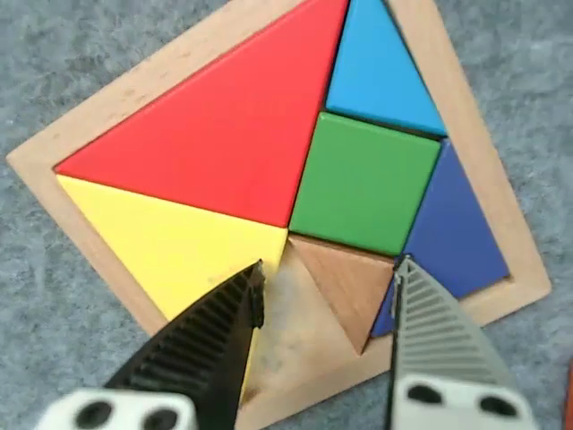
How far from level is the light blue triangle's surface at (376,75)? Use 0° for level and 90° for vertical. 2 deg
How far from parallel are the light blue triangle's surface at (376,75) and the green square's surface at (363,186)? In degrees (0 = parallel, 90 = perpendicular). 2 deg
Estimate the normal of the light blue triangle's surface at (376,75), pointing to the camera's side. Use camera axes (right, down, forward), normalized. x=0.03, y=0.32, z=-0.95
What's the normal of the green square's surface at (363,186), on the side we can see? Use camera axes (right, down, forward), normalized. x=0.00, y=0.33, z=-0.94
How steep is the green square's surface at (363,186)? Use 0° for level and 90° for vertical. 1 deg
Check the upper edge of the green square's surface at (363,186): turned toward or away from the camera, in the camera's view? Toward
